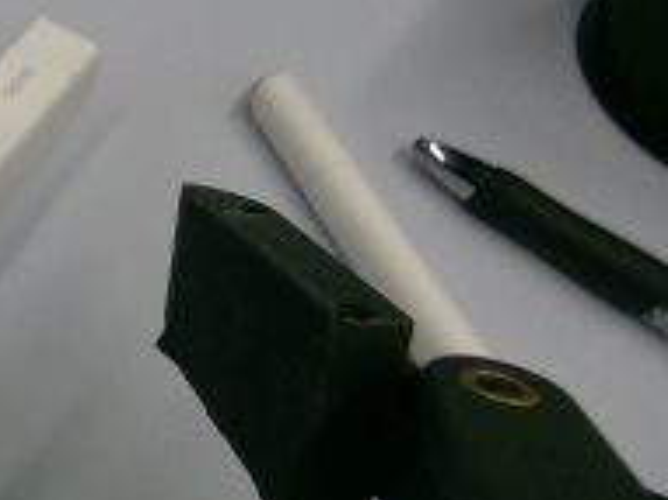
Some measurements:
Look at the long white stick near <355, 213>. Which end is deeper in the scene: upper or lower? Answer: the upper end
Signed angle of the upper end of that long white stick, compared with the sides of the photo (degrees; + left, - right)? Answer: 36
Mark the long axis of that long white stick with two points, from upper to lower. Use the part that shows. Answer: <258, 80> and <464, 363>
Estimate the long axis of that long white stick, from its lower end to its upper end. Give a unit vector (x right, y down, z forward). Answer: x=-0.50, y=-0.83, z=0.26
